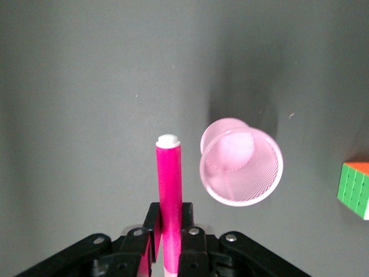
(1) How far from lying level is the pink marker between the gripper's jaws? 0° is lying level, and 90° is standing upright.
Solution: 4°.
